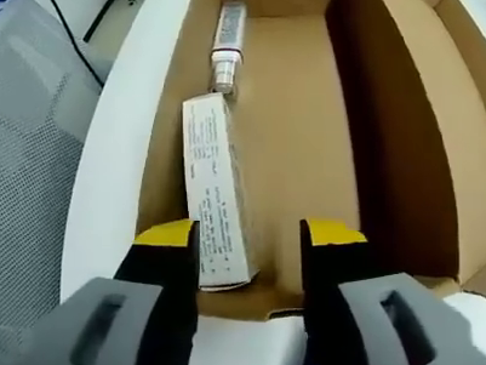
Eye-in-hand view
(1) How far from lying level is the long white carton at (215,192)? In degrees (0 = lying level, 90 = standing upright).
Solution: 0 degrees
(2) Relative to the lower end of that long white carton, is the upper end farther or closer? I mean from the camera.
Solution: farther
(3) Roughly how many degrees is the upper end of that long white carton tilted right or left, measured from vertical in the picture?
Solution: 8 degrees left
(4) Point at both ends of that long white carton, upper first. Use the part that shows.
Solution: (203,94) and (231,288)
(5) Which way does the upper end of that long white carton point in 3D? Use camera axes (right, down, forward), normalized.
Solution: [-0.17, -0.94, 0.29]
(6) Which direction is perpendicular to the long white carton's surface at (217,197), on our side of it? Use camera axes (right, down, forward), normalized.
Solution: [-0.10, -0.27, -0.96]
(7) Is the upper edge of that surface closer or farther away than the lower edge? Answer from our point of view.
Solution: farther away
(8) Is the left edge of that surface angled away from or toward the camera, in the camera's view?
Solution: away
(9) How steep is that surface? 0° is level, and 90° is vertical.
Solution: 3 degrees
